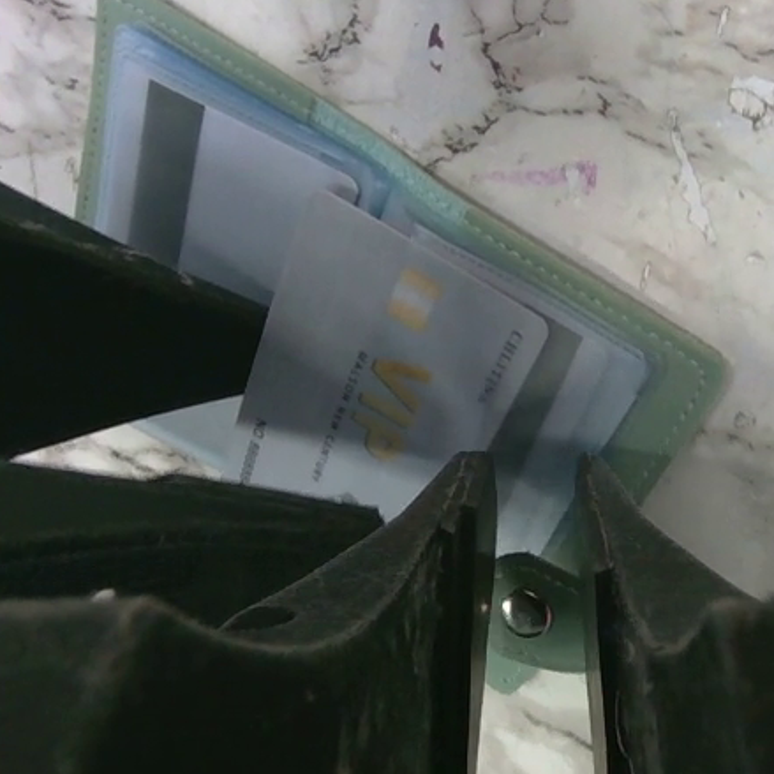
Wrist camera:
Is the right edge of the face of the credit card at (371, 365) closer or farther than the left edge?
closer
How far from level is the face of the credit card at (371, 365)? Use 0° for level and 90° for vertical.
11 degrees
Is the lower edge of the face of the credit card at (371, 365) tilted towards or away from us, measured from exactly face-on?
away
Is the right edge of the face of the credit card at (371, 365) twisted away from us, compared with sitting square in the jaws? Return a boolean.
false
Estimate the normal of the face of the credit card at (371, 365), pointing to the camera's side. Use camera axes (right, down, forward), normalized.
(-0.44, 0.32, -0.84)
